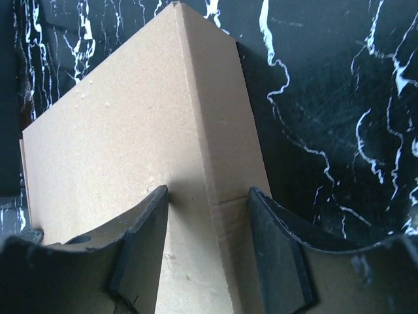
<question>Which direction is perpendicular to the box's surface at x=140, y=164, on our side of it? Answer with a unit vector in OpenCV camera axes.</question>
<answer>[-0.61, 0.01, -0.79]</answer>
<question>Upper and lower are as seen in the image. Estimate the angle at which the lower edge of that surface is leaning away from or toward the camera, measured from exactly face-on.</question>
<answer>3° away from the camera.</answer>
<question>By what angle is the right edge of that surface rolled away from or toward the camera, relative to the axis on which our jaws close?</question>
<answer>37° toward the camera.</answer>
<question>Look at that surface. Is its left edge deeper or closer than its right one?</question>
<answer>Deeper.</answer>
